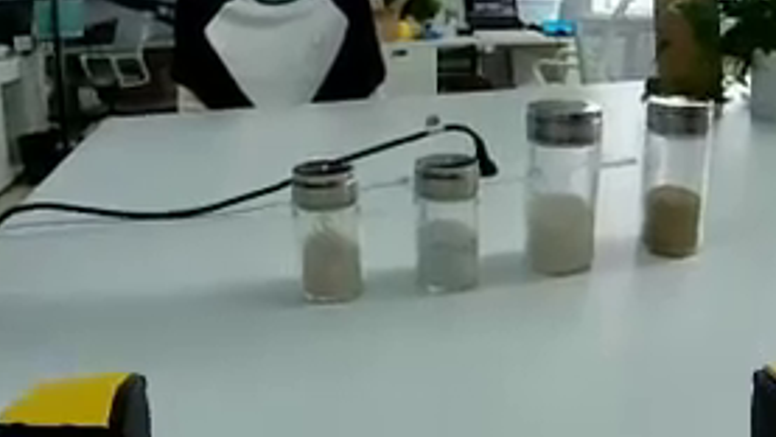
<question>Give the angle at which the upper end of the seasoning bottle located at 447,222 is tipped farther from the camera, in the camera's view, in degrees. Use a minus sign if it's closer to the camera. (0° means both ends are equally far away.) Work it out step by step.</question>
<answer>Ends: upper 446,155; lower 448,290
Axis, lower to upper (right, down, forward): x=-0.04, y=-0.94, z=-0.35
Result: -21</answer>
